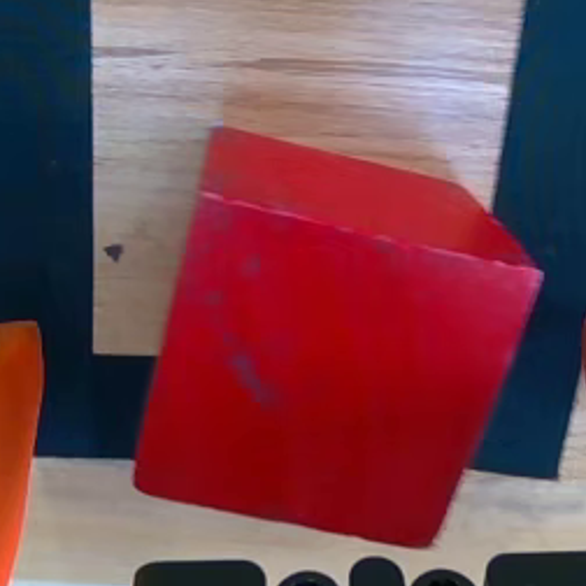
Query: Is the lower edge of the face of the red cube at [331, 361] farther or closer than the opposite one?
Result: Farther
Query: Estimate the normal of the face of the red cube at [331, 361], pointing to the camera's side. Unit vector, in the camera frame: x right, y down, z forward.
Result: [0.03, 0.35, -0.94]
